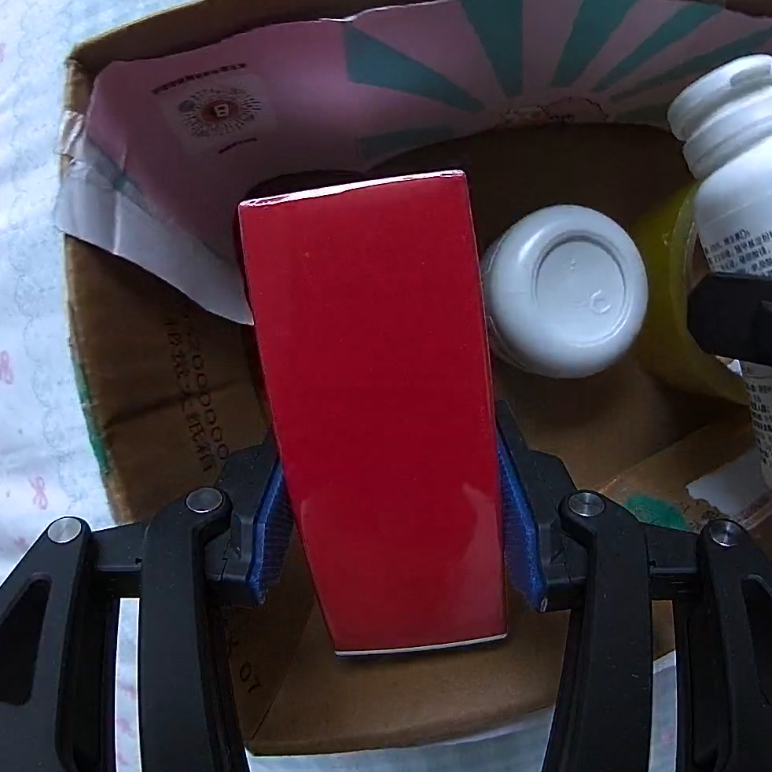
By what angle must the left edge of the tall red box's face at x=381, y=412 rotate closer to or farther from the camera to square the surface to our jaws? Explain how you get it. Normal (right, down, forward): x=0.00, y=0.27, z=-0.96
Line between the fingertips: x=1.00, y=0.01, z=-0.01
Result: turn it farther from the camera by 1°
